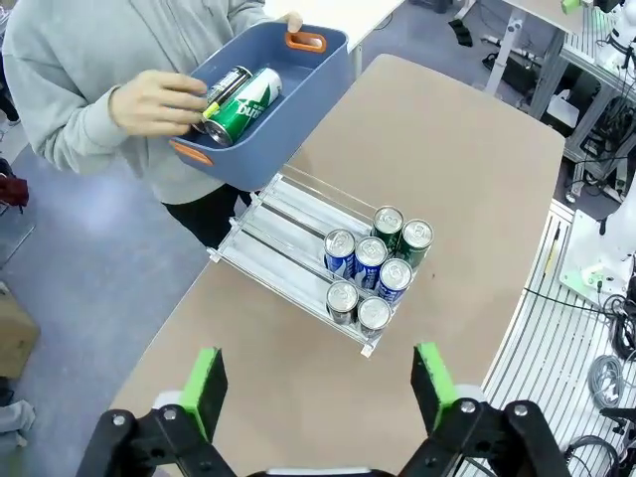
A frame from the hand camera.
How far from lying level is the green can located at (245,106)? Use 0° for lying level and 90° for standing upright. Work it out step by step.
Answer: Ends: left (213,139); right (278,74)
Axis, right to left (right, down, forward): (-0.52, 0.78, -0.35)
Up: (-0.07, -0.40, -0.91)
Result: 3°
